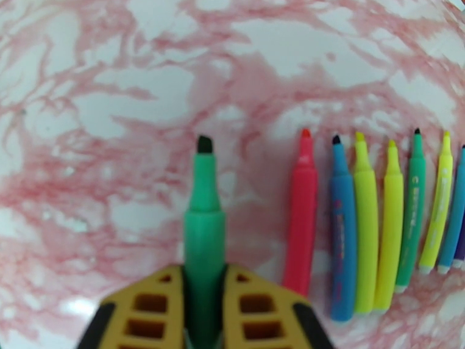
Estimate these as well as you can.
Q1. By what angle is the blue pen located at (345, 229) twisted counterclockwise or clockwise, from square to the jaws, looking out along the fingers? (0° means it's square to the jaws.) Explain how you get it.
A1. Ends: upper (336, 135); lower (340, 321)
Axis, lower to upper (right, down, forward): [-0.05, -0.99, 0.16]
Fingers: [-0.08, -0.52, 0.85]
Result: 2° counterclockwise

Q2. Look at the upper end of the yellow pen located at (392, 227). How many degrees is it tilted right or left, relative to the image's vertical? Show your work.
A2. Ends: upper (391, 140); lower (378, 312)
Result: 4° right

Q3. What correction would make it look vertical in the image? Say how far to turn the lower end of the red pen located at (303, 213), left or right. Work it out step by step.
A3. Ends: lower (294, 295); upper (304, 129)
Result: turn it 3° right

